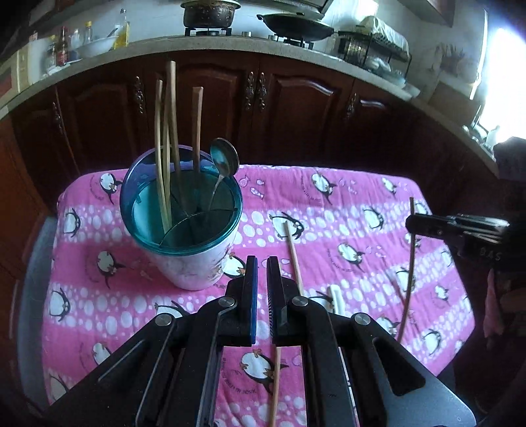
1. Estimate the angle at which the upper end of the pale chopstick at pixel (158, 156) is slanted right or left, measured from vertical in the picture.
3° left
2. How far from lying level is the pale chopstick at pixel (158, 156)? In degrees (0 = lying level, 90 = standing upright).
56°
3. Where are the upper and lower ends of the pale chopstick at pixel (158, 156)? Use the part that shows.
(159, 79) and (166, 233)
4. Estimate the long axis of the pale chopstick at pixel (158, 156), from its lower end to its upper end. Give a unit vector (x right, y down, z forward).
x=-0.02, y=-0.96, z=-0.27
